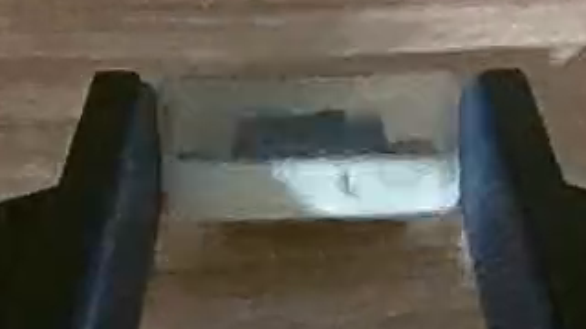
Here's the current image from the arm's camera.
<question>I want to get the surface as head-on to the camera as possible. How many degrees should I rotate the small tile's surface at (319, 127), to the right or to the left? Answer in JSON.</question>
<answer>{"turn": "left", "degrees": 5}</answer>
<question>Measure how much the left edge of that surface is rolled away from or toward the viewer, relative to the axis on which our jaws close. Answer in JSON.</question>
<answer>{"direction": "toward", "degrees": 3}</answer>
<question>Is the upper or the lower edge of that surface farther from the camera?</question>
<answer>Upper</answer>
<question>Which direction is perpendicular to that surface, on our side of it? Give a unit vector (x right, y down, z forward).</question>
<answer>[0.05, -0.57, -0.82]</answer>
